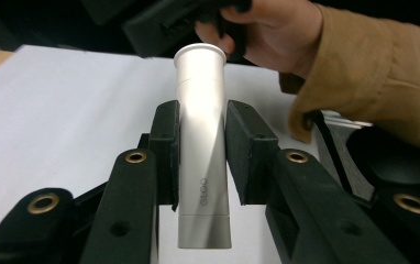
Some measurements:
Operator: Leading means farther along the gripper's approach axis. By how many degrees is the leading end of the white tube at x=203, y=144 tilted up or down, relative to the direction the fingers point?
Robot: 46° up
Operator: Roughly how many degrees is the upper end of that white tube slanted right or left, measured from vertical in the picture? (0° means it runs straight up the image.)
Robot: 0°
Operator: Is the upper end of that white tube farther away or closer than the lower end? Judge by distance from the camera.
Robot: farther away
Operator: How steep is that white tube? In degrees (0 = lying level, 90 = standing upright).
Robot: 14°
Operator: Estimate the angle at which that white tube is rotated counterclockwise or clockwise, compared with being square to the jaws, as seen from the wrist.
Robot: 2° clockwise
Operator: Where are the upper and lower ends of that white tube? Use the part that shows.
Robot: x=202, y=44 and x=203, y=248
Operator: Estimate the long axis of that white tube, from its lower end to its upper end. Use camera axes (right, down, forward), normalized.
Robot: x=-0.01, y=-0.89, z=0.45
